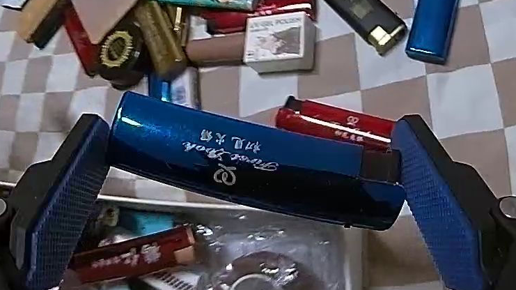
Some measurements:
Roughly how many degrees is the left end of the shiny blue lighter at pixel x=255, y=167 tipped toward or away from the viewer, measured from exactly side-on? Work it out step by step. Ends: left x=109, y=123; right x=405, y=199
Axis, right to left (right, down, forward): [-0.97, -0.25, 0.07]
Result: away by 4°
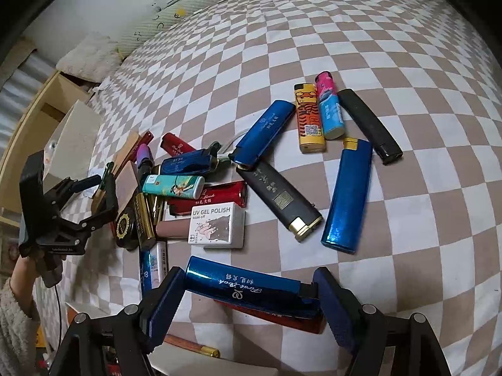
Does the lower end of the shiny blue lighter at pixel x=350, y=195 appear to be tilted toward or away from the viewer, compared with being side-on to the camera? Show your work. Ends: lower x=337, y=250; upper x=357, y=139
Axis, upper to lower (right, down, forward): [-0.32, 0.91, -0.26]
Result: toward
